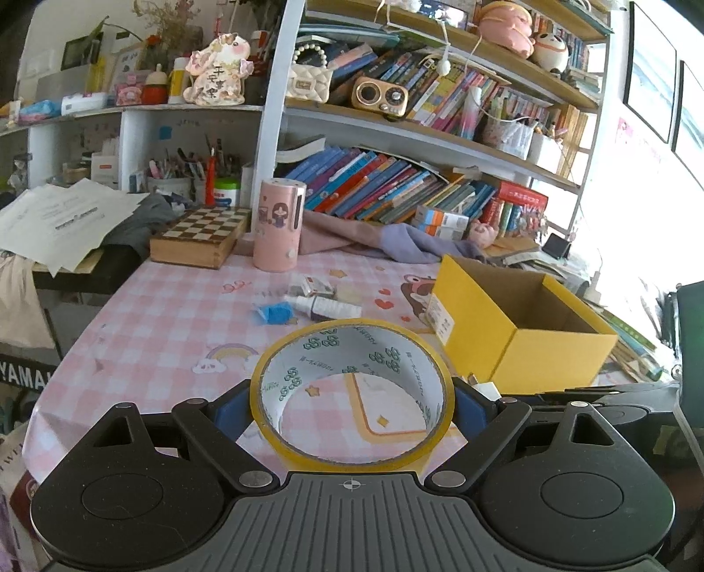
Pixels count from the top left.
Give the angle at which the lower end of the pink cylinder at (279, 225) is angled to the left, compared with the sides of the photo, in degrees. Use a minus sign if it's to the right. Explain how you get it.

Ends: lower (275, 272); upper (285, 178)
Result: 6

